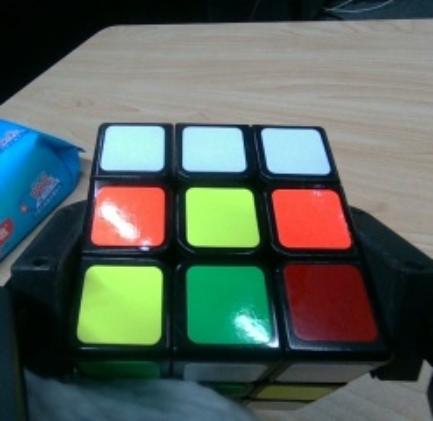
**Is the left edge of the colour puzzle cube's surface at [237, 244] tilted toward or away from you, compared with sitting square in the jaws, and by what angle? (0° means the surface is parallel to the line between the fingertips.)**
2 degrees away from me

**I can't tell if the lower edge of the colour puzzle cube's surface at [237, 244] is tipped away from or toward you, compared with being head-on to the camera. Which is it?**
toward me

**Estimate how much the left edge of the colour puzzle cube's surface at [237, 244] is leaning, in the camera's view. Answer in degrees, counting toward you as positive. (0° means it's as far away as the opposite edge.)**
8

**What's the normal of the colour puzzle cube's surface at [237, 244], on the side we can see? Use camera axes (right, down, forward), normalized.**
x=0.08, y=-0.55, z=-0.83

